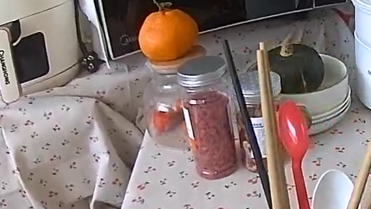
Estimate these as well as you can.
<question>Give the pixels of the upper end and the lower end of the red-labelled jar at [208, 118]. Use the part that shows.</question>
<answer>[198, 57] and [220, 178]</answer>
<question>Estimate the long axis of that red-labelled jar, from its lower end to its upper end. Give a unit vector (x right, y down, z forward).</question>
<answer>[-0.19, -0.89, -0.42]</answer>
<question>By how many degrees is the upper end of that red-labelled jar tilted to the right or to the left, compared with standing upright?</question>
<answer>1 degree to the right.</answer>
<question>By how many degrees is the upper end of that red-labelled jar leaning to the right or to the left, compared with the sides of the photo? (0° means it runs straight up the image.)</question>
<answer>10 degrees to the left.</answer>
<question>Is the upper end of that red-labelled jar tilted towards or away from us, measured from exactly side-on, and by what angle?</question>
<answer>28 degrees towards us.</answer>
